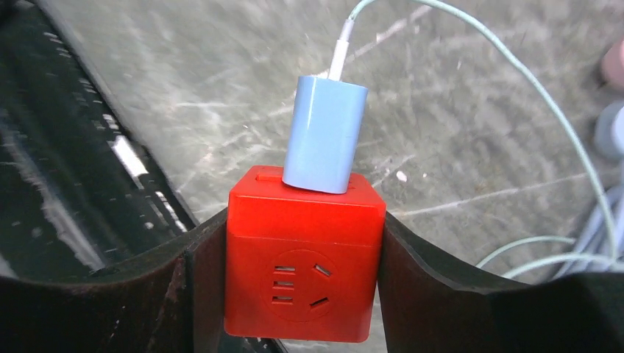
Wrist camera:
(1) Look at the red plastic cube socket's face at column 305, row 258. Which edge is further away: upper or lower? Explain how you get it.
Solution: Normal (right, down, forward): x=0.01, y=0.19, z=-0.98
Result: The lower edge
